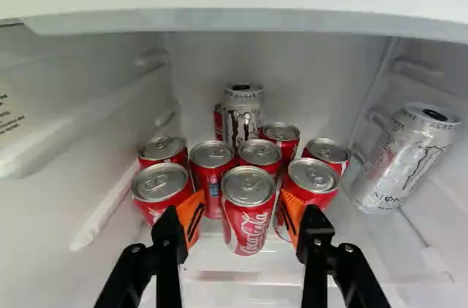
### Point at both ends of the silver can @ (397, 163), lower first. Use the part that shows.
(365, 211) and (434, 105)

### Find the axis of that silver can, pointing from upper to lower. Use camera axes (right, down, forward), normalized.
[0.01, 0.84, 0.55]

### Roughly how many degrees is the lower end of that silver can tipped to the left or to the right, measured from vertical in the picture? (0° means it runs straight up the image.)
left by 33°

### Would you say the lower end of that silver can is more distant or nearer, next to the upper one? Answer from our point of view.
more distant

